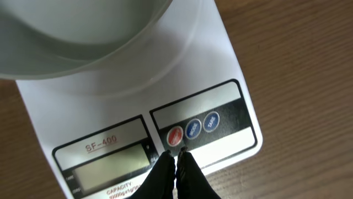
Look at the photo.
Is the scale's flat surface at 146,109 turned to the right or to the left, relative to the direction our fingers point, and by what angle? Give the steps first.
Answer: Normal (right, down, forward): (0.08, 0.06, -0.99)
Fingers: (0.01, -0.44, 0.90)
Result: 5° right
